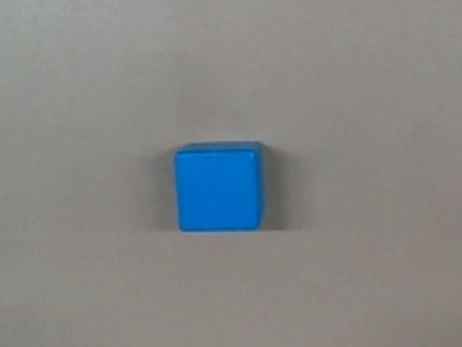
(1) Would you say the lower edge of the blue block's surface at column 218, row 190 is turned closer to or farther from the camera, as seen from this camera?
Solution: Farther
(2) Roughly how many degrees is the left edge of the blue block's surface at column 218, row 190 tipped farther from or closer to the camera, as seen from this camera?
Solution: Farther by 7 degrees
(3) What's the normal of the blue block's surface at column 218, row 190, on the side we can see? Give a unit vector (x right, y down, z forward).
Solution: [-0.11, 0.18, -0.98]
